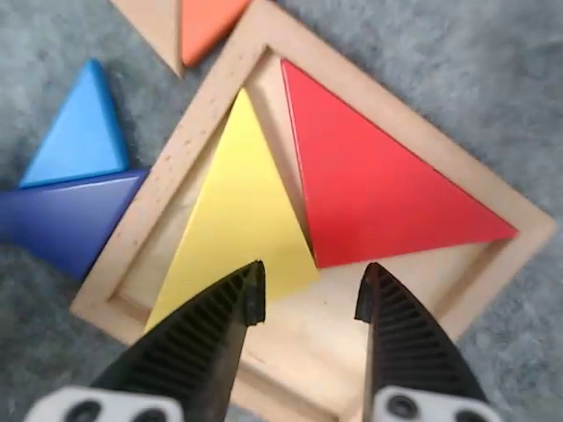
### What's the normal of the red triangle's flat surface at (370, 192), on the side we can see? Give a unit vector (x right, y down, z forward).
x=-0.02, y=0.28, z=-0.96

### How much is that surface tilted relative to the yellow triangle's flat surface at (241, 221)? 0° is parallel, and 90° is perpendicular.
2°

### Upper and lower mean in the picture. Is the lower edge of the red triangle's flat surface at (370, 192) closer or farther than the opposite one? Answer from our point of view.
farther

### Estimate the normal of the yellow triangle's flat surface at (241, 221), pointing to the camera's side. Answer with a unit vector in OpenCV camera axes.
x=0.02, y=0.28, z=-0.96

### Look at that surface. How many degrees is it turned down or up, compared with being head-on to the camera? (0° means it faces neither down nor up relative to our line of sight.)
down by 18°

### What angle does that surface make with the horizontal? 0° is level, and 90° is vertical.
4°

